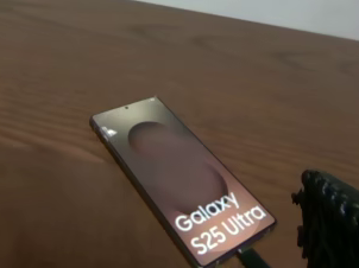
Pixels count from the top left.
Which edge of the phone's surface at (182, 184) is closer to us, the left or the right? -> Left
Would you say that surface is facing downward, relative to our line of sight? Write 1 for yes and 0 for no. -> 0
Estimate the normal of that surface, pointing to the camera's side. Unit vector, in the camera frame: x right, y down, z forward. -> (0.19, -0.72, -0.67)
